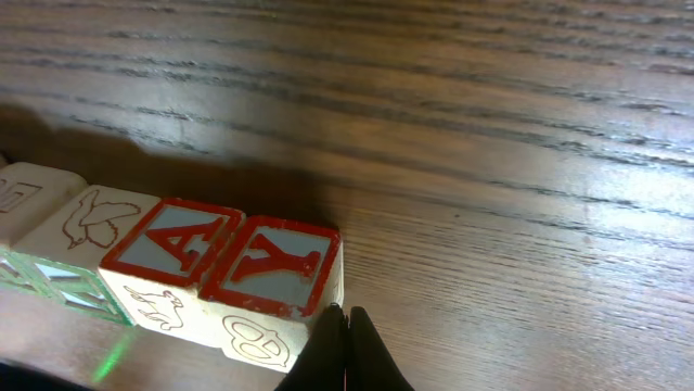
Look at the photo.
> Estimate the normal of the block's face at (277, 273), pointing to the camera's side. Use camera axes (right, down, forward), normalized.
[0.00, -0.68, -0.73]
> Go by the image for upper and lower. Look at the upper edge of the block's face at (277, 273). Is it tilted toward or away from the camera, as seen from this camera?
Away.
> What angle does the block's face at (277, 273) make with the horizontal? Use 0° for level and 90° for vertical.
83°.
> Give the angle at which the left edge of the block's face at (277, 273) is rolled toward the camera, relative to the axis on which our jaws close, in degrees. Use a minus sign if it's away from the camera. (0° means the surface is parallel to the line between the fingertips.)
0
